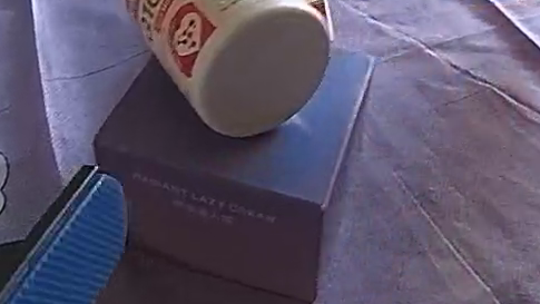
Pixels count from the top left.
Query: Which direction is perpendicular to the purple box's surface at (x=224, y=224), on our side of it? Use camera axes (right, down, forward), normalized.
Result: (-0.31, 0.65, -0.69)
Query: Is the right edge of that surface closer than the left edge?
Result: yes
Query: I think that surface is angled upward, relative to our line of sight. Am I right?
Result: no
